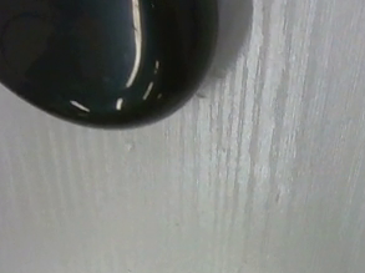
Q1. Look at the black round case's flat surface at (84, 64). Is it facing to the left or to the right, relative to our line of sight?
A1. To the left.

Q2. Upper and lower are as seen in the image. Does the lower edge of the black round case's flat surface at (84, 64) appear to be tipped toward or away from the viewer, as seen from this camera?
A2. Away from the viewer.

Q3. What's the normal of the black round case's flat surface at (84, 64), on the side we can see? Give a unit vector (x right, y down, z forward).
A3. x=-0.38, y=0.34, z=-0.86

